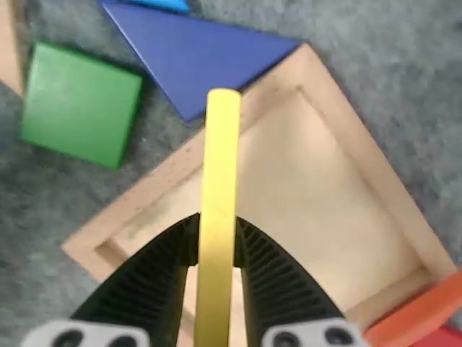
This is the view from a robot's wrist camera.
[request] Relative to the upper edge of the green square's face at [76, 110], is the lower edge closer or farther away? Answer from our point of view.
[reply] farther away
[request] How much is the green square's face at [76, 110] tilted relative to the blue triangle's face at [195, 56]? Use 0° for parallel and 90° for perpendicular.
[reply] 2°
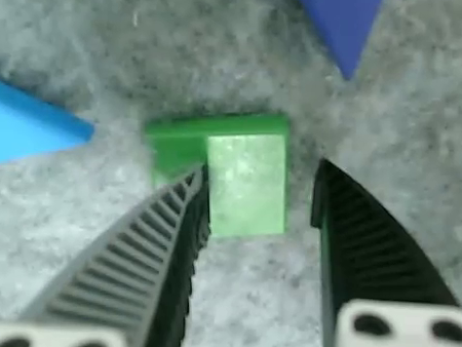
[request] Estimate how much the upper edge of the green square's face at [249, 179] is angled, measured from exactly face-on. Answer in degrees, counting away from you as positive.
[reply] -39
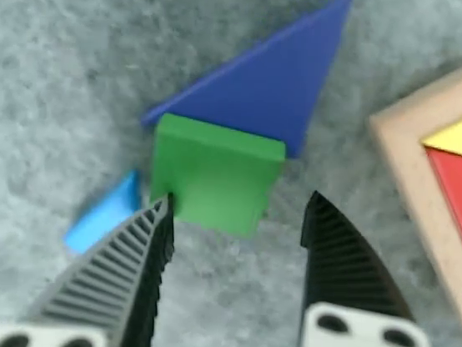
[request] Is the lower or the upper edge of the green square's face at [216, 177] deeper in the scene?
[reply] lower
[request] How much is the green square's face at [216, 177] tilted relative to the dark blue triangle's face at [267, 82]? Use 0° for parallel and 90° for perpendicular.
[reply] 5°
